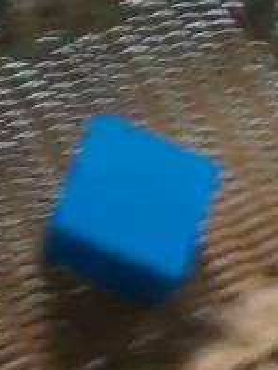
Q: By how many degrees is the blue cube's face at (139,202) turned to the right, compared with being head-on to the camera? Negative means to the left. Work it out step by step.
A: Normal (right, down, forward): x=0.14, y=-0.35, z=-0.93
Result: 9
